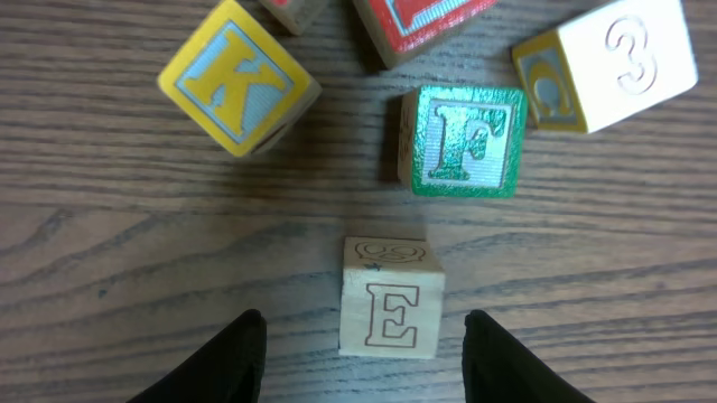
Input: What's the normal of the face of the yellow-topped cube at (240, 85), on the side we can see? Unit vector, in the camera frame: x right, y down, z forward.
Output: x=0.01, y=0.21, z=-0.98
